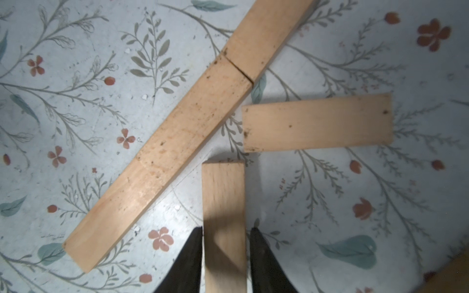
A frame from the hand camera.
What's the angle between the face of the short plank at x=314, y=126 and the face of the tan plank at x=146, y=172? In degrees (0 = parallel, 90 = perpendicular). 1 degree.
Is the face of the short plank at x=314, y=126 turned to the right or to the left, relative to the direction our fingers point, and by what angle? 6 degrees to the left.
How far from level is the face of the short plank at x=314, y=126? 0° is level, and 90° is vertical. 2 degrees.
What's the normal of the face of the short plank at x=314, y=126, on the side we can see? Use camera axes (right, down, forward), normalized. [-0.06, 0.08, -1.00]
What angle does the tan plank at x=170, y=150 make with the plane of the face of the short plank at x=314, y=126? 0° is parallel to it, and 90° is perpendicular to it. 1 degree.
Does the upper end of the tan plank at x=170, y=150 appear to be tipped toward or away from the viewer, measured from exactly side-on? Toward the viewer.
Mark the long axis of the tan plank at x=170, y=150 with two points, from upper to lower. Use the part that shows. x=238, y=68 and x=73, y=265
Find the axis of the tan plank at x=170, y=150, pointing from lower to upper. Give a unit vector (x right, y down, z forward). [0.69, -0.72, -0.08]
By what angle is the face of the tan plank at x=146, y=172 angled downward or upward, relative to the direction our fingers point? 23 degrees upward.
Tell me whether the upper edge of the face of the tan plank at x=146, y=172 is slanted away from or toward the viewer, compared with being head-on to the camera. Toward the viewer.
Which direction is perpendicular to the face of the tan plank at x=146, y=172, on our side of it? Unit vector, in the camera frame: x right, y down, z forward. [-0.04, 0.07, -1.00]
